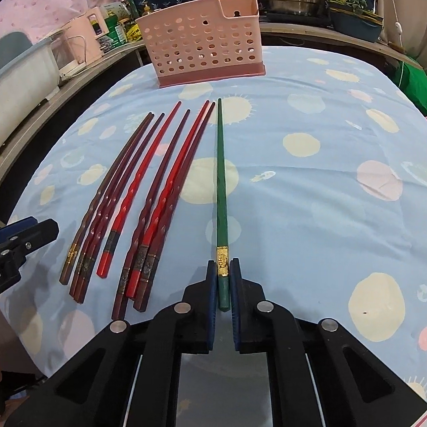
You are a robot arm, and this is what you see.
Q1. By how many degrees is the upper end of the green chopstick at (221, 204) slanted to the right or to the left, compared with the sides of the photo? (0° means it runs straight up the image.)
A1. left by 1 degree

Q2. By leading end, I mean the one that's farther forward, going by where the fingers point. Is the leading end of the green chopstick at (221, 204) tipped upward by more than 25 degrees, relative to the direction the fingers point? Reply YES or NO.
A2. YES

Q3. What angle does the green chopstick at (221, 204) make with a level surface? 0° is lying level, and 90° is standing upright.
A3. 2 degrees

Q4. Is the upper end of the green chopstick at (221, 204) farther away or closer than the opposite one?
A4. farther away

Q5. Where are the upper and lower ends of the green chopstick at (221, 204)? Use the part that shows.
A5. (219, 98) and (224, 311)

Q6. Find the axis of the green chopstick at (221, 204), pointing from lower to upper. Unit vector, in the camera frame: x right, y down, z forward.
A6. [0.00, -0.83, 0.56]

